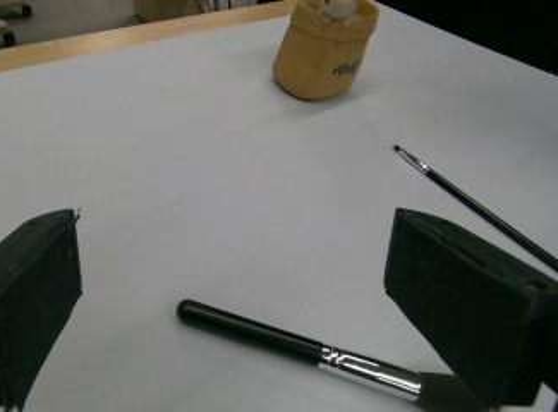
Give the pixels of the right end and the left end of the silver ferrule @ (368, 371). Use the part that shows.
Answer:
(420, 388) and (321, 356)
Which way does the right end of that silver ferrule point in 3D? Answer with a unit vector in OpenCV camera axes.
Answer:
(0.96, 0.28, 0.08)
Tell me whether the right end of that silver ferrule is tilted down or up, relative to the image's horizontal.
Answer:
Down.
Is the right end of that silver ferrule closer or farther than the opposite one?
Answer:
Farther.
